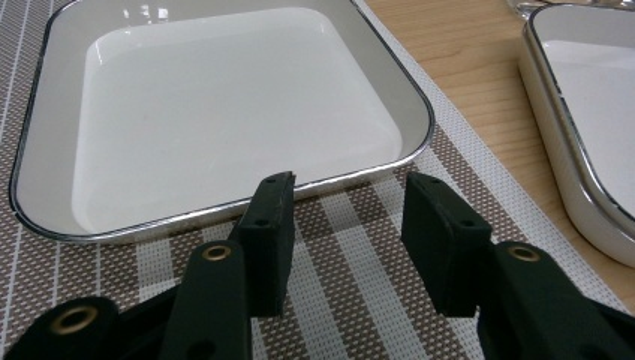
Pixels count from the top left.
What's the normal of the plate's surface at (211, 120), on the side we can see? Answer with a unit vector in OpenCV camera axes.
(0.04, -0.56, -0.82)

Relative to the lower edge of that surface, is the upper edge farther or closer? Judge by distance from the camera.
Farther.

